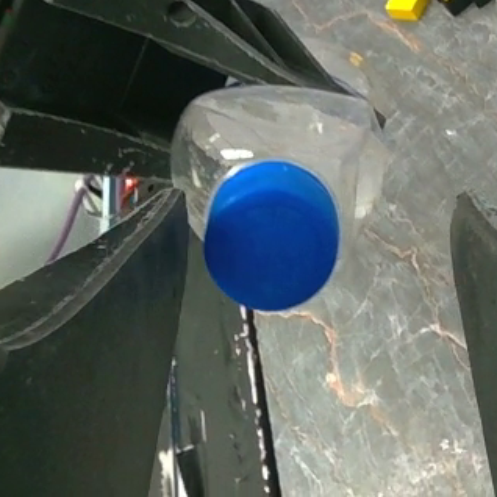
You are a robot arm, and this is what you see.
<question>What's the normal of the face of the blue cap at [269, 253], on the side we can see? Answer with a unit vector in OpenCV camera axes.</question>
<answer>(-0.18, 0.32, -0.93)</answer>
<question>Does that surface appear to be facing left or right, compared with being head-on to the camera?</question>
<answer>Left</answer>
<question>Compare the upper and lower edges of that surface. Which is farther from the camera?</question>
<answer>The lower edge</answer>
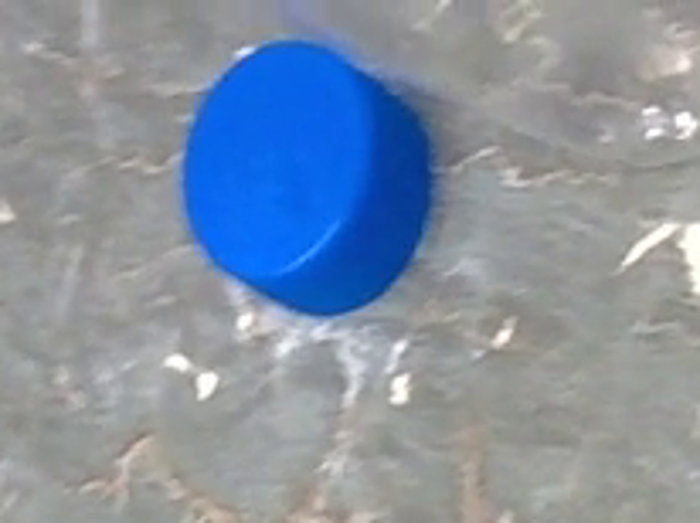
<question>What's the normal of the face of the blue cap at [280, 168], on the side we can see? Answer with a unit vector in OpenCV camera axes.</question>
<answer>(-0.58, -0.26, -0.77)</answer>
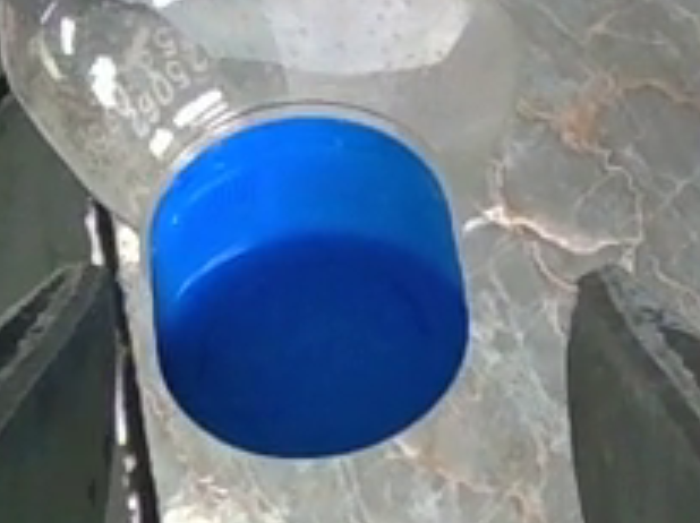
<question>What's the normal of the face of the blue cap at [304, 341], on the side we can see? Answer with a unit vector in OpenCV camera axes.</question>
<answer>(0.12, 0.54, -0.83)</answer>
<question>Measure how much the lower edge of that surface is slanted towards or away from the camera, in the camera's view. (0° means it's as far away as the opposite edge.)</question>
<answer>Away from the camera by 36 deg</answer>
